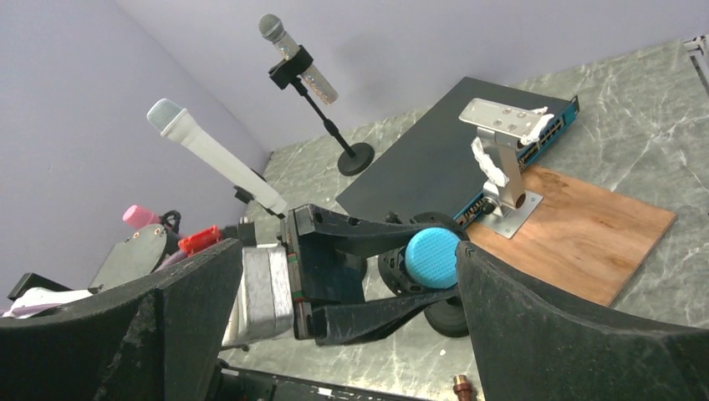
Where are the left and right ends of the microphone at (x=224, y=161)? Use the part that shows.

(x=153, y=106) and (x=286, y=210)

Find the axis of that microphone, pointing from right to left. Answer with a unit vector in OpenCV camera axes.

x=-0.66, y=-0.59, z=-0.46

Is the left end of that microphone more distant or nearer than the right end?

Nearer

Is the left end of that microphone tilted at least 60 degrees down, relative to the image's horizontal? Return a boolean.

False

